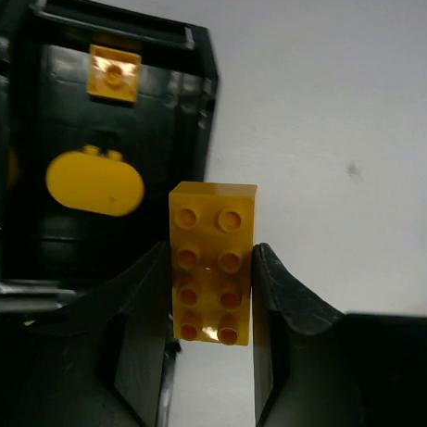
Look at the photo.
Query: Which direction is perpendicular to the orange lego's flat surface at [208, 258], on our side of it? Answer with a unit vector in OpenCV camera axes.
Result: (-0.12, 0.30, -0.95)
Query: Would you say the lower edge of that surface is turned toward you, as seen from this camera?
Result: No.
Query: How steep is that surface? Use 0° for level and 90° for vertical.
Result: 23°.
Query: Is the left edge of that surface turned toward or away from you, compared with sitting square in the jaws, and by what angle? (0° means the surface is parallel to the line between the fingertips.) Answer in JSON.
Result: {"direction": "away", "degrees": 5}
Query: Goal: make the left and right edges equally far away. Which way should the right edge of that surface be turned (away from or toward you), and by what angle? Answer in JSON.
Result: {"turn": "away", "degrees": 8}
